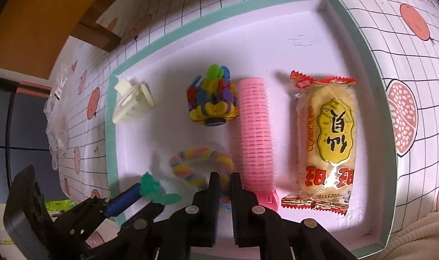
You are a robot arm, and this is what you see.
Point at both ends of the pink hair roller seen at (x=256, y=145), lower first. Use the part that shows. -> (x=261, y=212) and (x=247, y=78)
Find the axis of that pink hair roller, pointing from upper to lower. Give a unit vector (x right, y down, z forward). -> [0.08, 0.98, -0.17]
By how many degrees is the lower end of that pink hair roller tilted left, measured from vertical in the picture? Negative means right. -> -6
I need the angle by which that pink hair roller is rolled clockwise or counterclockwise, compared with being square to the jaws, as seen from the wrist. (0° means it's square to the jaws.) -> Counterclockwise by 6 deg
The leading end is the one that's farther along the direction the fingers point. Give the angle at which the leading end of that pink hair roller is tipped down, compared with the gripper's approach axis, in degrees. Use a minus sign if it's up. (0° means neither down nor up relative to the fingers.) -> -66
